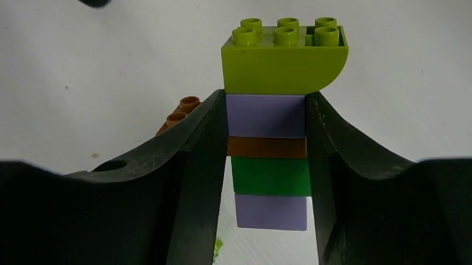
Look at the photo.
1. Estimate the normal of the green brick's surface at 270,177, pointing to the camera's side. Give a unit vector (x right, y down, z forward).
x=-0.19, y=0.54, z=-0.82
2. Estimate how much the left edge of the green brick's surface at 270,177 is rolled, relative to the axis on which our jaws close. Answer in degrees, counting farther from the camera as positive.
5
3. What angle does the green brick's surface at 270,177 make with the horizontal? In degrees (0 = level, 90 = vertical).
43°
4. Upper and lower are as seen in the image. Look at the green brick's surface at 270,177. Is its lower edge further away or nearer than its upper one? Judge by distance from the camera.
further away
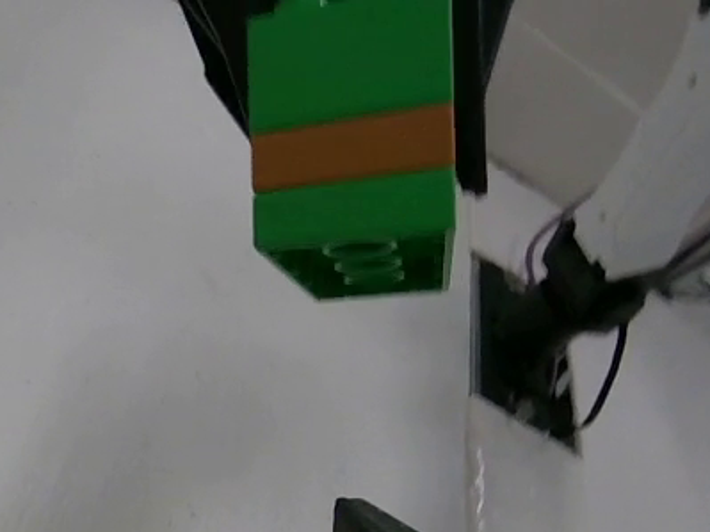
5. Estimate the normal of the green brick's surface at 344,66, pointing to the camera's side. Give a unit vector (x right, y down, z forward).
x=-0.08, y=-0.17, z=-0.98
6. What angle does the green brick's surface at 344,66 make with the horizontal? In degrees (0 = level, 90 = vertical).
54°
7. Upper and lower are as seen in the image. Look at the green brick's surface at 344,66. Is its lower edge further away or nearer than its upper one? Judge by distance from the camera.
nearer
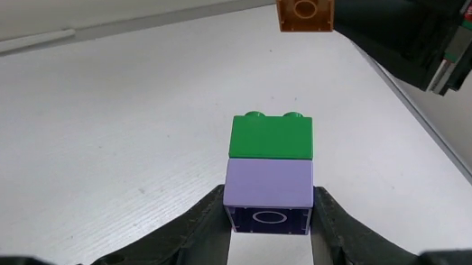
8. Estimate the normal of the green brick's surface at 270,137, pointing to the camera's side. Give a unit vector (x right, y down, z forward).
x=-0.10, y=-0.57, z=-0.81
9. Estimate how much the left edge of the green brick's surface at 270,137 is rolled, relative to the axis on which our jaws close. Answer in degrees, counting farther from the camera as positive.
-1
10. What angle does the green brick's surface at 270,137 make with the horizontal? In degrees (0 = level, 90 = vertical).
25°
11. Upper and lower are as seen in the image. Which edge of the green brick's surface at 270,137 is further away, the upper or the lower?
the upper edge
